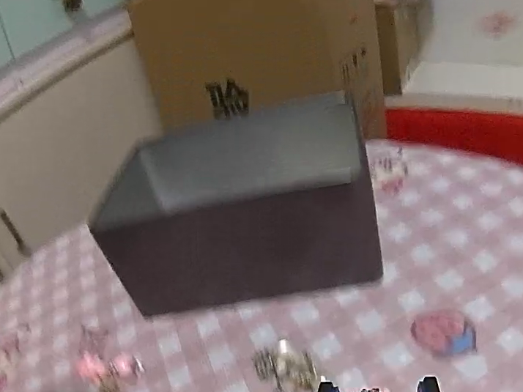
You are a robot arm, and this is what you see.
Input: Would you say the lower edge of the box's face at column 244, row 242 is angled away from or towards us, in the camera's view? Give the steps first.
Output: Normal (right, down, forward): x=-0.08, y=0.55, z=-0.83
Result: away from us
